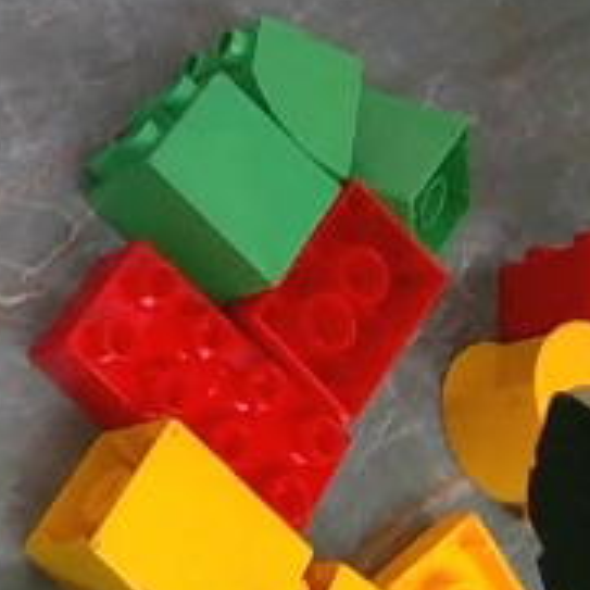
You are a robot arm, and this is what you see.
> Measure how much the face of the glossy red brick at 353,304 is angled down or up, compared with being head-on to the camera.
up by 7 deg
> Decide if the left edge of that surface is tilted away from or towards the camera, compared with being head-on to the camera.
towards
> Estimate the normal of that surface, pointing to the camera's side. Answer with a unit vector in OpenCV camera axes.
(0.55, -0.11, -0.83)
